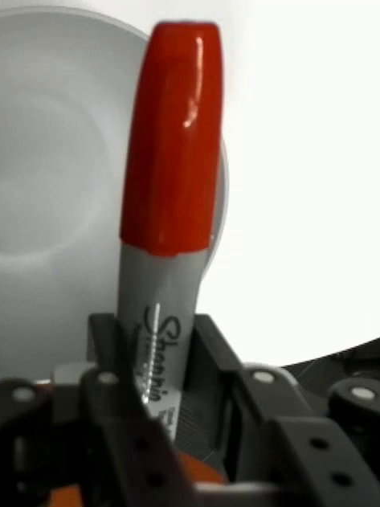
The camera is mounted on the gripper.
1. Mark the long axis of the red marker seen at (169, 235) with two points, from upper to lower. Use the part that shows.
(189, 22) and (150, 433)
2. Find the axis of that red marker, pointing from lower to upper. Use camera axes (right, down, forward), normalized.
x=0.09, y=-0.96, z=-0.28
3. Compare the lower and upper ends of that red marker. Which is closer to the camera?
upper
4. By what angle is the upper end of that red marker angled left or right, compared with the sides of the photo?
5 deg right
